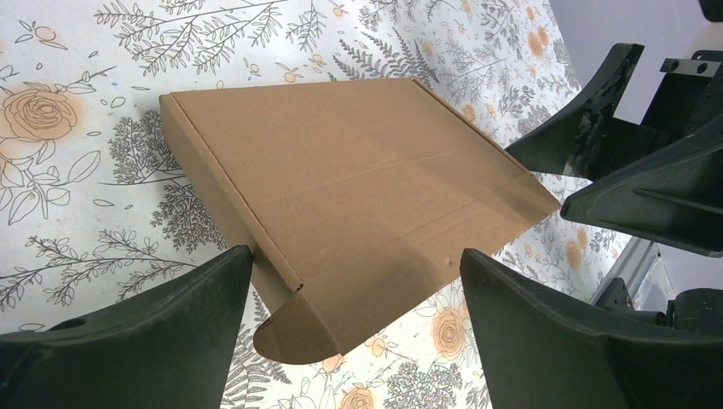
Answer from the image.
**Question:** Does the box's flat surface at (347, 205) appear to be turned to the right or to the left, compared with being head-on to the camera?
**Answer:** Right.

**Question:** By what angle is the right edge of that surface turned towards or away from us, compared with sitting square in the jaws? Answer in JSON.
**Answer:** {"direction": "away", "degrees": 18}

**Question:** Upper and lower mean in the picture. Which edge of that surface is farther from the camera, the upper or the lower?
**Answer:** Upper.

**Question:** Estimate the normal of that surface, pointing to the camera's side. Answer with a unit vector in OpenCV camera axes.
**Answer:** x=0.31, y=-0.68, z=-0.67

